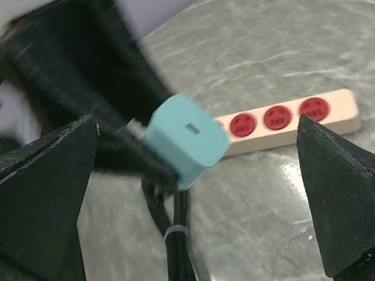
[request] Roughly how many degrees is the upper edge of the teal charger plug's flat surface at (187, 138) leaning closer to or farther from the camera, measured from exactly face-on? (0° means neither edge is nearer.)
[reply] farther by 22°
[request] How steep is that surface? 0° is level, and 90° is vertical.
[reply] 46°
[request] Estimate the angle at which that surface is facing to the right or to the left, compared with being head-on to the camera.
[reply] right by 19°
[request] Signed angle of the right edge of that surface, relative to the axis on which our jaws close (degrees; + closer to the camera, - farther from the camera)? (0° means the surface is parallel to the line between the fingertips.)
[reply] -21
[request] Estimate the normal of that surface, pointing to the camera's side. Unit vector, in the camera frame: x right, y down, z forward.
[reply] x=0.30, y=-0.35, z=-0.89
